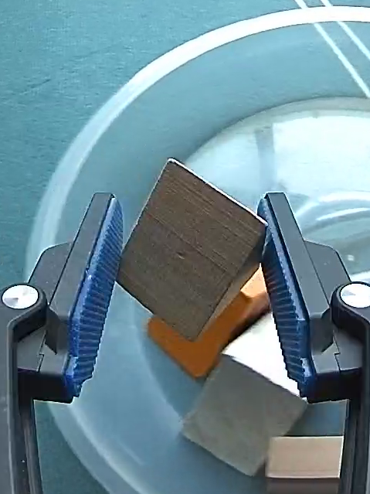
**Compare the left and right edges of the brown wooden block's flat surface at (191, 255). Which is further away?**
Left

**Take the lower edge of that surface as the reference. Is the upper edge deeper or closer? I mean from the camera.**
Closer

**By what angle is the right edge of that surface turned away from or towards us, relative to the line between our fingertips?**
Towards by 28°

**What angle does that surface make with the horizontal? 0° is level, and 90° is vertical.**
44°

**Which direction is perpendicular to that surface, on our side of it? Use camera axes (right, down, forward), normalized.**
(-0.48, 0.26, -0.84)

